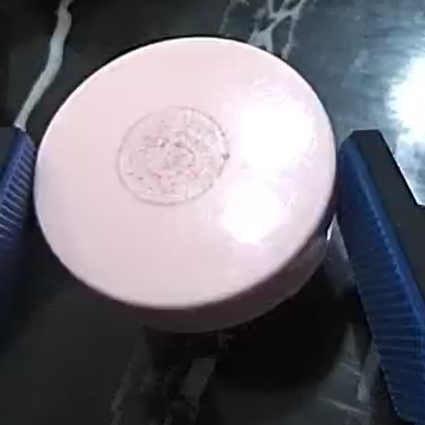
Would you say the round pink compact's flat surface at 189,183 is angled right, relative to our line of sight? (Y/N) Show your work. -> Normal (right, down, forward): (-0.14, -0.38, -0.91)
Result: N
